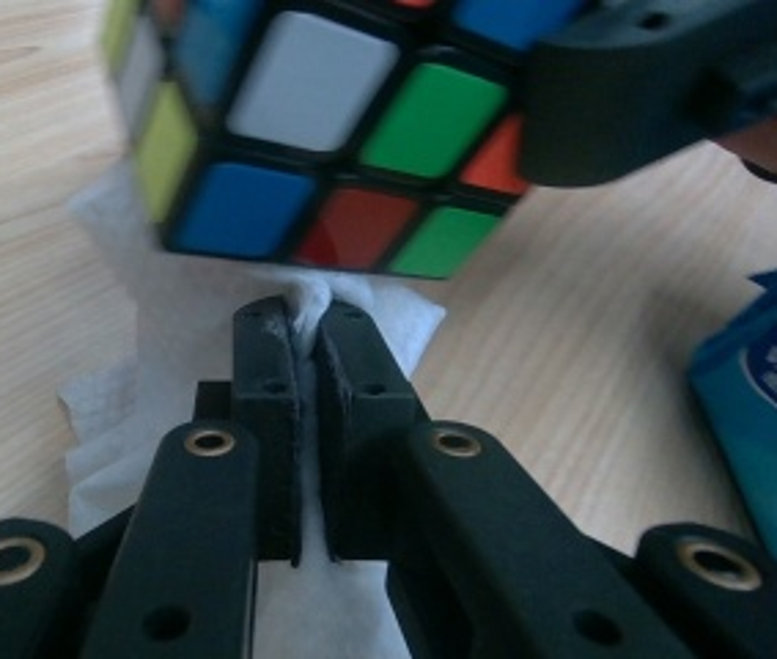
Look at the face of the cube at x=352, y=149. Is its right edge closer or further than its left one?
further
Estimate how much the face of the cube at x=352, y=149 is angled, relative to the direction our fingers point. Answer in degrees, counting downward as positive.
36
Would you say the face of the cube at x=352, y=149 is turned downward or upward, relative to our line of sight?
down
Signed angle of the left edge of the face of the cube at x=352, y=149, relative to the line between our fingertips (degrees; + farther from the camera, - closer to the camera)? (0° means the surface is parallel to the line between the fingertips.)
-15
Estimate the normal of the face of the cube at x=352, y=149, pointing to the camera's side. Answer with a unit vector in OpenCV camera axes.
x=0.39, y=0.78, z=-0.49
